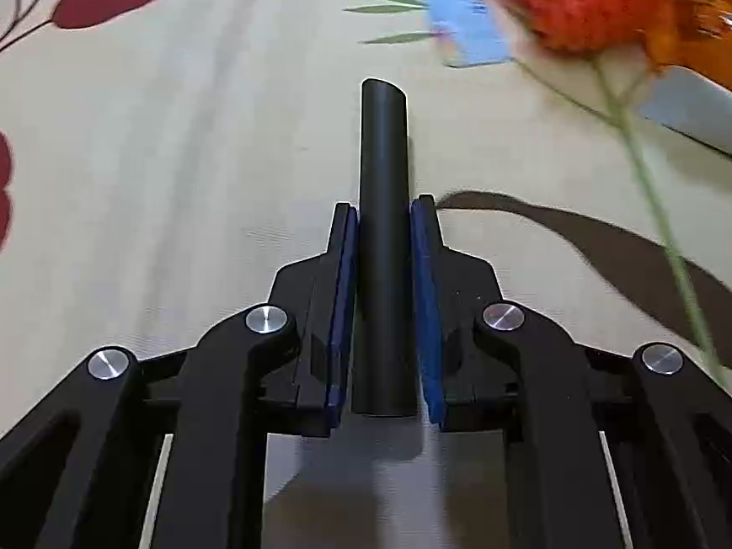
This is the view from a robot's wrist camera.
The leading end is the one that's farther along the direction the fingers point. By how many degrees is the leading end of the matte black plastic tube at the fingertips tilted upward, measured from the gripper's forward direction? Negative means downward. 33
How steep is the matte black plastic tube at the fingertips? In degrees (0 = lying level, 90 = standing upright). 1 degree
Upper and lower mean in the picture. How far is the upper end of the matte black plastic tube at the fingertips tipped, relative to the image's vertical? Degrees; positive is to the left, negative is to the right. 0
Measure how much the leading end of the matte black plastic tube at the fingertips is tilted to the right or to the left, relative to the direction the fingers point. to the right by 1 degree
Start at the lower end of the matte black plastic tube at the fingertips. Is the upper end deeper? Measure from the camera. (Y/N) Y
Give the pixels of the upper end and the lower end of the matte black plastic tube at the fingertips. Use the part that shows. 387,79 and 386,418
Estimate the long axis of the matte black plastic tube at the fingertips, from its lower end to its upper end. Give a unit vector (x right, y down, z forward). [0.03, -0.93, 0.37]
